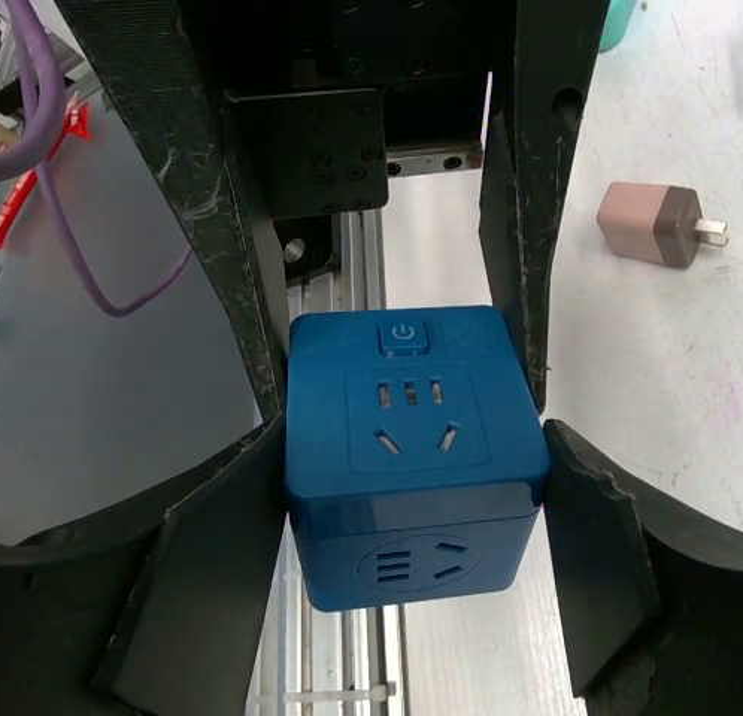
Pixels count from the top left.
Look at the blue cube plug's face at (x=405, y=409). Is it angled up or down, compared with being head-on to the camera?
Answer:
Up.
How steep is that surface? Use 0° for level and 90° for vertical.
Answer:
38 deg.
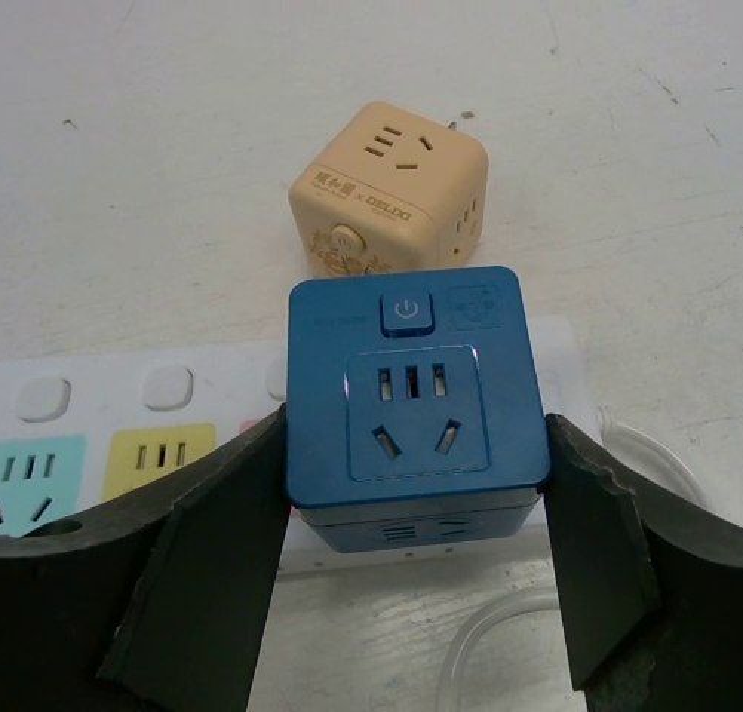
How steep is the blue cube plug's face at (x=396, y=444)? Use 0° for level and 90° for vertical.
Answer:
1 deg.
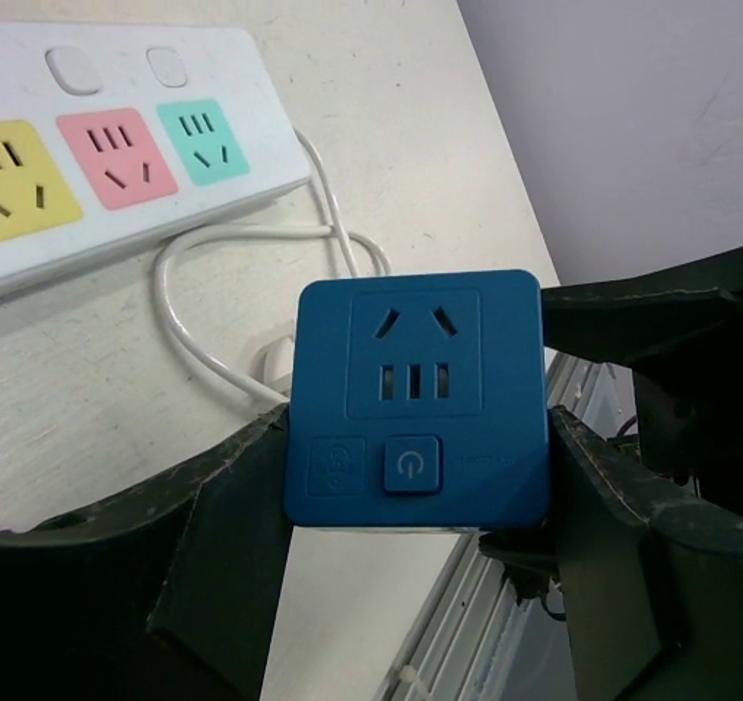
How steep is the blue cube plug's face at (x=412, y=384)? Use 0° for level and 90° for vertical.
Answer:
61 deg.
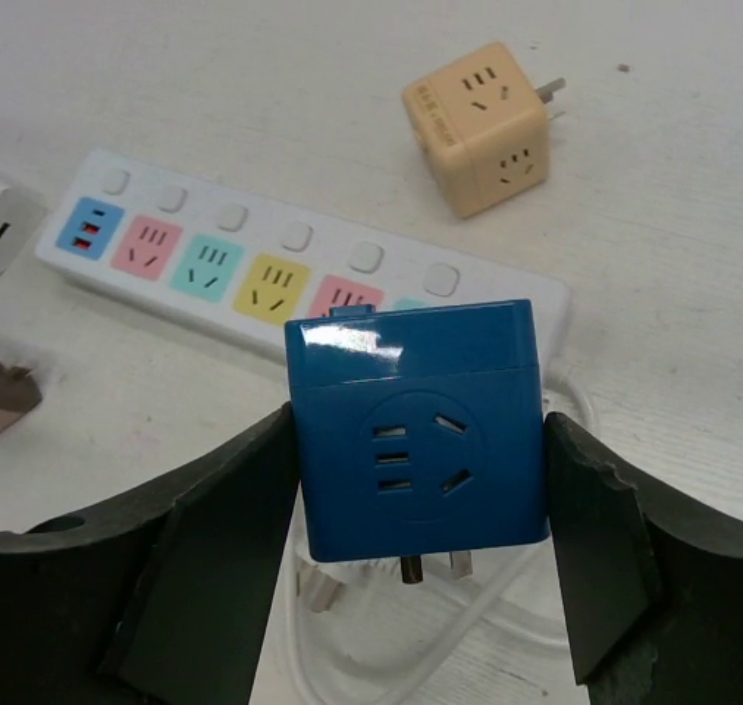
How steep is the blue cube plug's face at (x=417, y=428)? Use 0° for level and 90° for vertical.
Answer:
22 deg.
